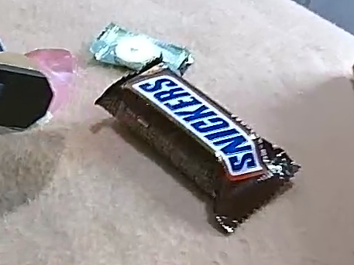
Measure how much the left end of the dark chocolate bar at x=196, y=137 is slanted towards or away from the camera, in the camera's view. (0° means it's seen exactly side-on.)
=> Away by 17°.
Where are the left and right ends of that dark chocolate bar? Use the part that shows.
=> x=118, y=72 and x=271, y=204
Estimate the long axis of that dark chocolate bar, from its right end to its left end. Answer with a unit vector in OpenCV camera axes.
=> [-0.72, -0.62, 0.32]
